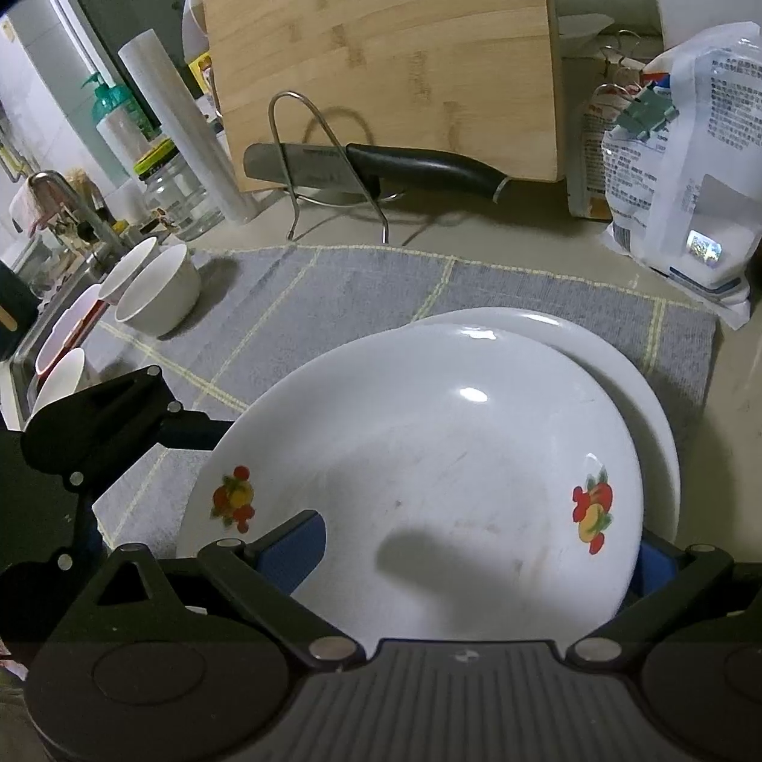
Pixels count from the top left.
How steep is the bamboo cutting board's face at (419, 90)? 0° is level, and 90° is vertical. 71°
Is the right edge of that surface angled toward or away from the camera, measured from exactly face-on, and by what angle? 36° toward
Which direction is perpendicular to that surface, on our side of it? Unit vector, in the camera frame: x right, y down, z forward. (-0.62, 0.55, -0.56)
